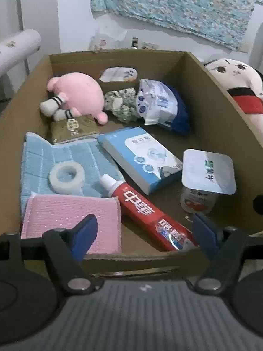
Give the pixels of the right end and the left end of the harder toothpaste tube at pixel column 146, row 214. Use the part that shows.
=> column 190, row 252 and column 103, row 175
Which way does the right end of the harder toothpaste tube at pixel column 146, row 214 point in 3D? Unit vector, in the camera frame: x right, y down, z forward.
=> (0.69, 0.58, -0.42)
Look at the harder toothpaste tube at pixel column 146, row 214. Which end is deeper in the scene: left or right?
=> the left end
